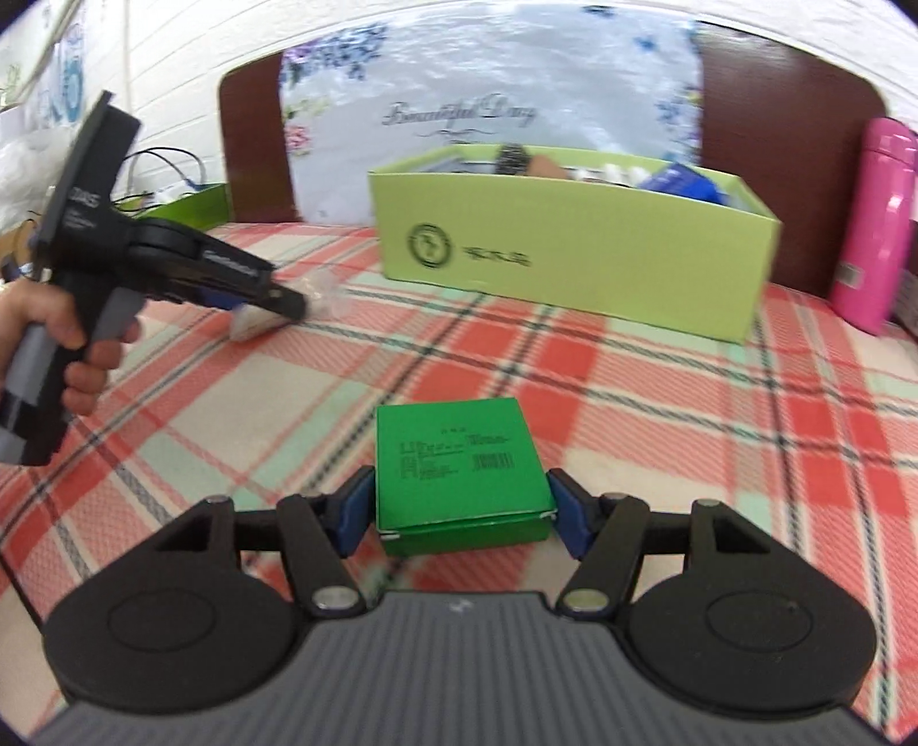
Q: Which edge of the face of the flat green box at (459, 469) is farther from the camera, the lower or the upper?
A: The upper edge.
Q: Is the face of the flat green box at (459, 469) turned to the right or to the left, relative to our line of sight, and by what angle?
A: 1° to the left.
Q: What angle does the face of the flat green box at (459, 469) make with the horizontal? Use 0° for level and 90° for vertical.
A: 2°.
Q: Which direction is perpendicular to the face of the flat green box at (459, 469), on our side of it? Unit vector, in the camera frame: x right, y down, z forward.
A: x=-0.01, y=-0.78, z=-0.62
